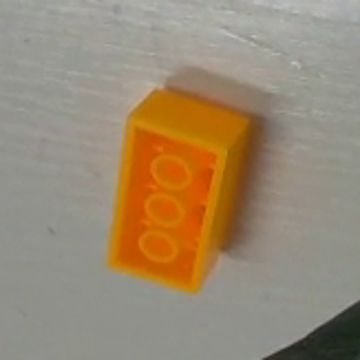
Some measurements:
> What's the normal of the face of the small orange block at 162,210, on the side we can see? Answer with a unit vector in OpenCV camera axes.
[-0.38, 0.53, -0.76]
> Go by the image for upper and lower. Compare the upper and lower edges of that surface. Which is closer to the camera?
upper
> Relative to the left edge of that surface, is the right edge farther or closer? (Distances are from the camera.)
closer
